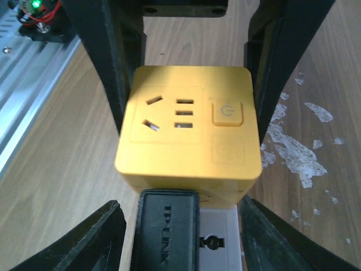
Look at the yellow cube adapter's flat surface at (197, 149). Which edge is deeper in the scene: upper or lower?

the upper edge

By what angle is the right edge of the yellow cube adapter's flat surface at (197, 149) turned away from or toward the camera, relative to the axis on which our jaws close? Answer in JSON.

{"direction": "toward", "degrees": 1}

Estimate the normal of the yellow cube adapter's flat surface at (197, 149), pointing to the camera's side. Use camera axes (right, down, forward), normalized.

[-0.03, -0.46, -0.89]

